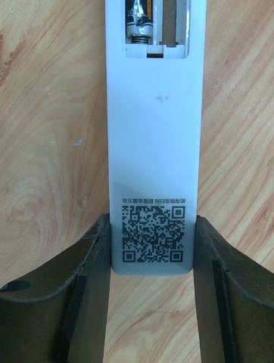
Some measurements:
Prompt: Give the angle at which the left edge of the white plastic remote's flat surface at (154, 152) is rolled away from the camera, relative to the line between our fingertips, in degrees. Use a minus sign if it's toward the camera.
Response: -3

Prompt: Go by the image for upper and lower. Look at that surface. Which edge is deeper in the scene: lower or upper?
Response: the lower edge

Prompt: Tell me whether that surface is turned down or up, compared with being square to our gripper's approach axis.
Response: up

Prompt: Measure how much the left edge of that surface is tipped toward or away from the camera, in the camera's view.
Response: 3 degrees toward the camera

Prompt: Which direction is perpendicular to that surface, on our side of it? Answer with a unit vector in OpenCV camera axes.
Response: x=0.00, y=0.23, z=-0.97

